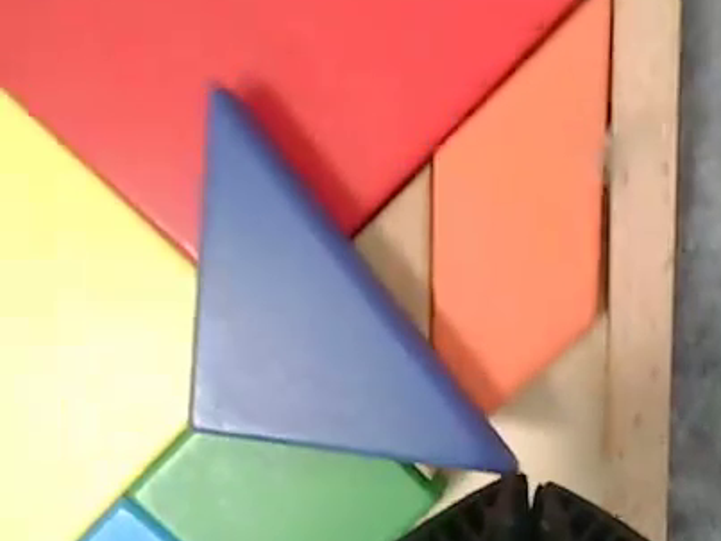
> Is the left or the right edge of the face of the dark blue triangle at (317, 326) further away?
The left edge.
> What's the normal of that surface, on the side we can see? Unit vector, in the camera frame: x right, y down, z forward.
[-0.24, 0.06, -0.97]
